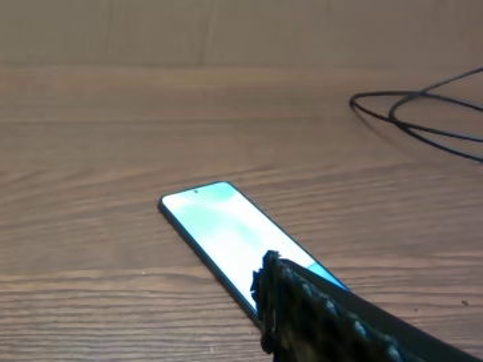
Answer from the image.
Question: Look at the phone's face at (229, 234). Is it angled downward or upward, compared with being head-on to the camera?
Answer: Upward

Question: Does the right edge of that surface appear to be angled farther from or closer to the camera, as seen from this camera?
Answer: Farther from the camera

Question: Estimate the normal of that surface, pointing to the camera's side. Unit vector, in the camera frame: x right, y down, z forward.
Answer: (0.25, -0.78, -0.57)

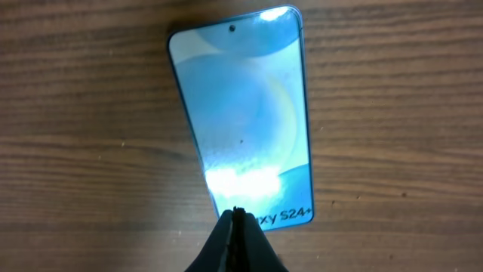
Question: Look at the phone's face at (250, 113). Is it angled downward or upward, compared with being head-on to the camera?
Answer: Downward

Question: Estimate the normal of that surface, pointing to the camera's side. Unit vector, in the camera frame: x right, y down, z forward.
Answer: (0.07, 0.42, -0.90)

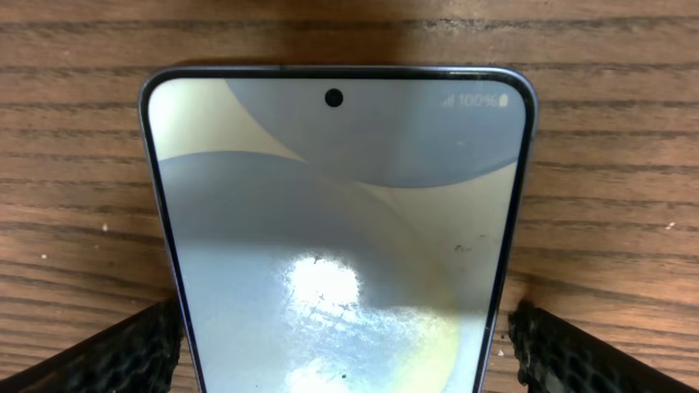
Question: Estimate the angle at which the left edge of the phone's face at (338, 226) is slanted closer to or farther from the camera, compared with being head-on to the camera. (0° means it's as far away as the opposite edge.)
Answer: Farther from the camera by 3 degrees

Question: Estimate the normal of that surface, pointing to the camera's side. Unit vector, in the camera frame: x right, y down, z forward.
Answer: (-0.02, 0.38, -0.93)

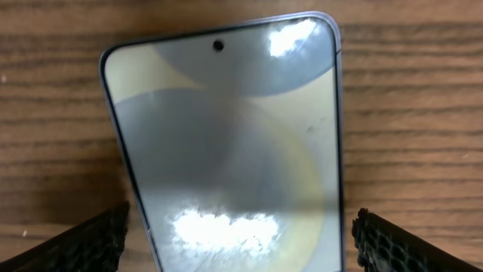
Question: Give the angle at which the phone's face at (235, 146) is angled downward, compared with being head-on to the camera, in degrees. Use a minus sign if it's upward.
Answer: 19

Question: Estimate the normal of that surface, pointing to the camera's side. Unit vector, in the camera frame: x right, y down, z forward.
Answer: (0.06, 0.29, -0.96)

